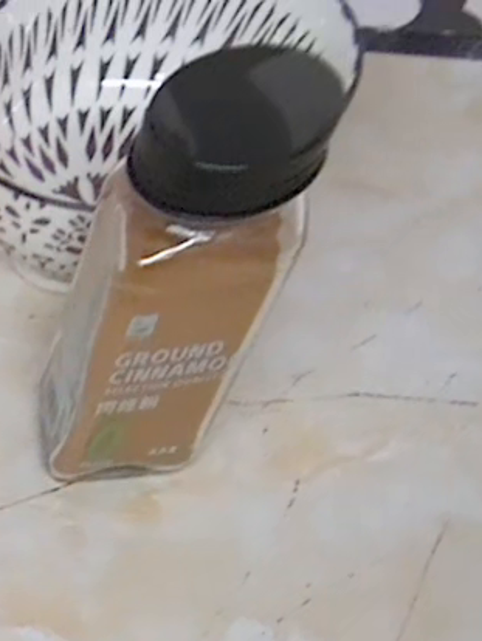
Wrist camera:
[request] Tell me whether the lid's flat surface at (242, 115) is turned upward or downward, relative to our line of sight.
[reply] Up
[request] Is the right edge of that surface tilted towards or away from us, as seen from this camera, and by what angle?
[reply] 11 deg away
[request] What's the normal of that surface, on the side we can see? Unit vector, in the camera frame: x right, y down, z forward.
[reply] [0.18, -0.61, -0.77]
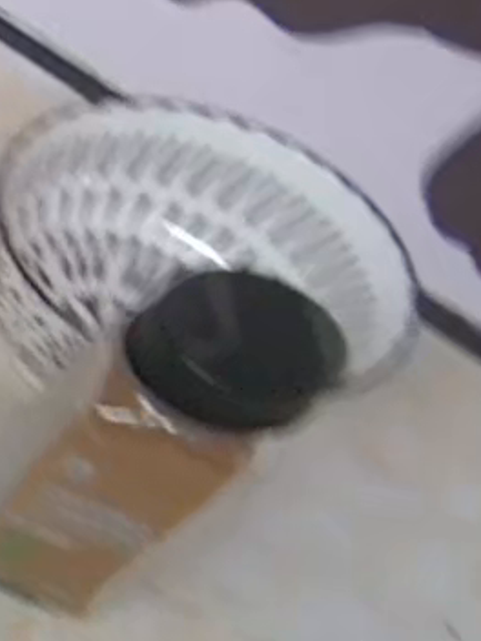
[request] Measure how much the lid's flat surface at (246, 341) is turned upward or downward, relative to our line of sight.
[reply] 34 deg up
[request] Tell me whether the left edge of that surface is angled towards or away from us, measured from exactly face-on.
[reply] Towards
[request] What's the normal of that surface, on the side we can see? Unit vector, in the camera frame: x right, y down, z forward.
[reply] [0.34, -0.54, -0.77]
